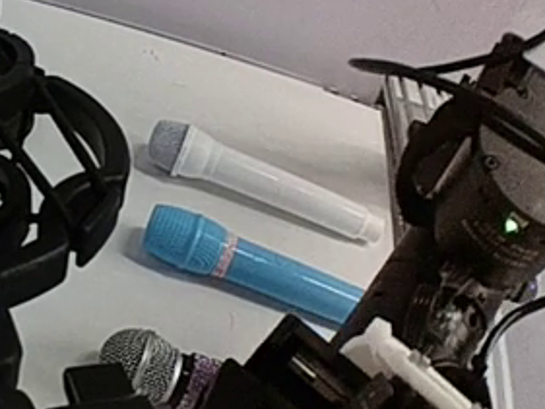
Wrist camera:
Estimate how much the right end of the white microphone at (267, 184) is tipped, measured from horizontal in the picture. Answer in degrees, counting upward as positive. -23
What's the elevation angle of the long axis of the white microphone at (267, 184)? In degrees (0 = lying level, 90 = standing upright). 5 degrees
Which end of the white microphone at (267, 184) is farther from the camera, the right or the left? the right end
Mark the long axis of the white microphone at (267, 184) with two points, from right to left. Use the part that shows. (383, 233) and (150, 136)
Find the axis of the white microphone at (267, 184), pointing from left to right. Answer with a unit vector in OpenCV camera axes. [0.90, 0.37, 0.21]
